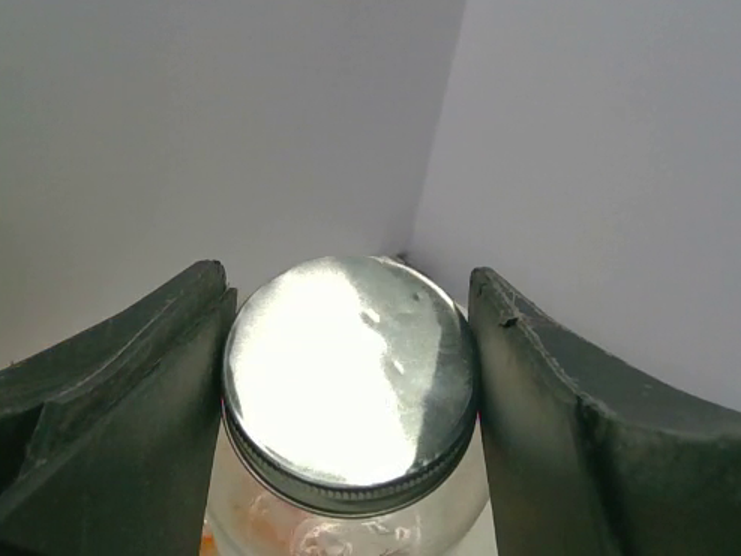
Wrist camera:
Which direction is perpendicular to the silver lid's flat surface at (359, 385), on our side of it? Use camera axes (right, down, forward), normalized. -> x=0.06, y=-0.59, z=-0.81
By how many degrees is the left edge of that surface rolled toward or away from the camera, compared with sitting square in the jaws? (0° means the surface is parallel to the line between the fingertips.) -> Toward by 4 degrees
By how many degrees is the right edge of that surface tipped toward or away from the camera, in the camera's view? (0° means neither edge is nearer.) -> Away by 3 degrees
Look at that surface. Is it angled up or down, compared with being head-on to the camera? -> Up
